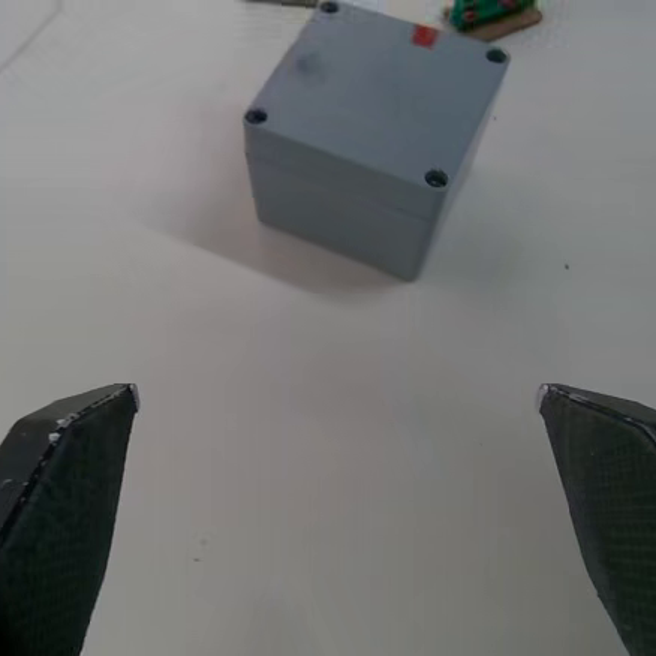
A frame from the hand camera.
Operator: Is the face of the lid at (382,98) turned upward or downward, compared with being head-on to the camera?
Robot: Up.
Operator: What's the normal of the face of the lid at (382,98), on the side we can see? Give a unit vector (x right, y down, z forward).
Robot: x=0.02, y=-0.48, z=-0.88
